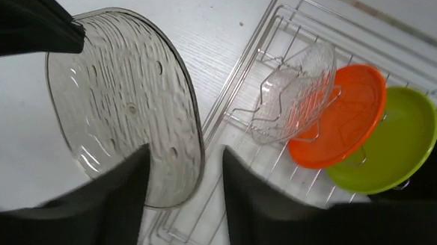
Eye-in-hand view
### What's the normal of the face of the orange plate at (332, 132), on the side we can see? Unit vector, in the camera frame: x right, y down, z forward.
[-0.77, -0.53, -0.35]

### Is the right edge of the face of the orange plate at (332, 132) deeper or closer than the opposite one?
closer

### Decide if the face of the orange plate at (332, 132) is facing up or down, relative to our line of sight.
up

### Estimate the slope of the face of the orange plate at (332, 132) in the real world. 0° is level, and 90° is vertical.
69°

